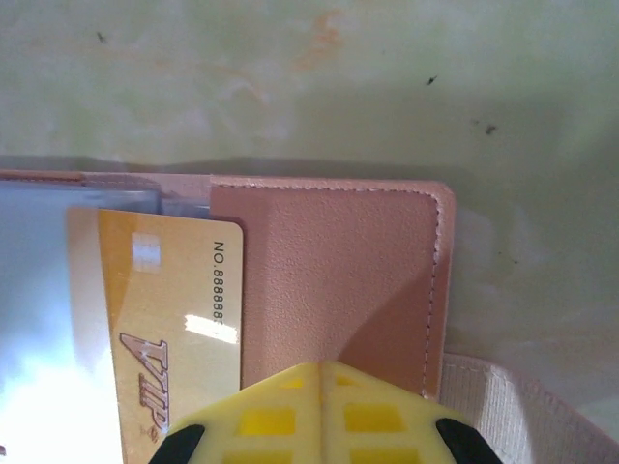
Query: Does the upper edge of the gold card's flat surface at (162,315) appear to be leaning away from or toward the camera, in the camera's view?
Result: Toward.
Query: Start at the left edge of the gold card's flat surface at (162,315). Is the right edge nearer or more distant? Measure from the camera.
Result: Nearer.
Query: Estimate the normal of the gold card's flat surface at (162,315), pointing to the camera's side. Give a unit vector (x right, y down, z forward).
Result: x=-0.25, y=0.16, z=-0.96
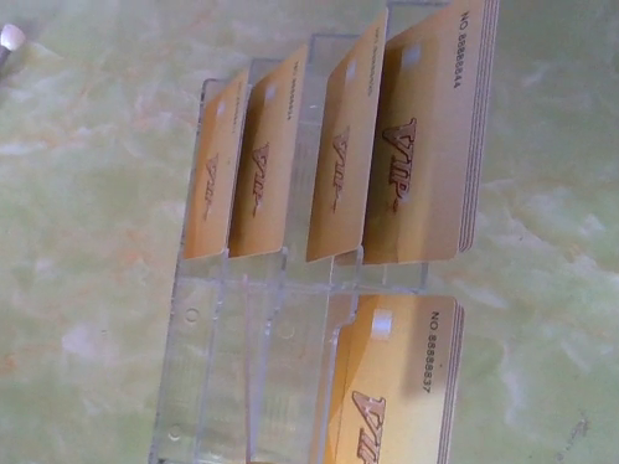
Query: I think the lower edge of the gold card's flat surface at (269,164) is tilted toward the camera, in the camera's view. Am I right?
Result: Yes.
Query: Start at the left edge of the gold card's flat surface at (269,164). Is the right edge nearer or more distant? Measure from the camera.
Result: Nearer.
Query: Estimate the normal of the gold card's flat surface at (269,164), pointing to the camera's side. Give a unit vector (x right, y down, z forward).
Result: x=-0.80, y=-0.24, z=-0.55
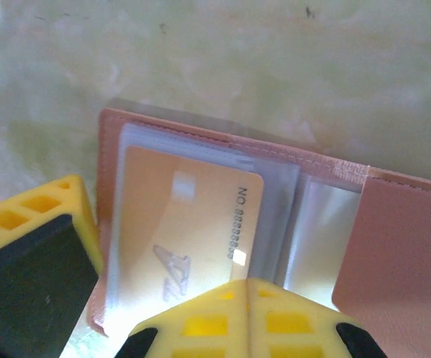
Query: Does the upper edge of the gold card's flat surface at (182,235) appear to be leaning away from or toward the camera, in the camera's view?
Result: Toward.
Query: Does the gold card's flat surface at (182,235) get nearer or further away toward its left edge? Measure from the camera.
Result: Further away.
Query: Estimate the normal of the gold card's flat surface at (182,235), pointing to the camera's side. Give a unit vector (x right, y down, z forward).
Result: x=-0.44, y=0.12, z=-0.89
